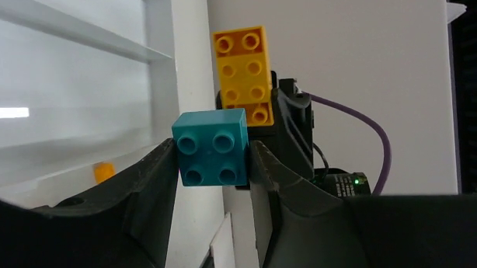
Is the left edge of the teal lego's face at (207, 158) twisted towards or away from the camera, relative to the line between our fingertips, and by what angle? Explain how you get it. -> Normal (right, down, forward): (-0.05, 0.31, -0.95)
Line between the fingertips: (1.00, -0.01, 0.02)
Result: 4° away
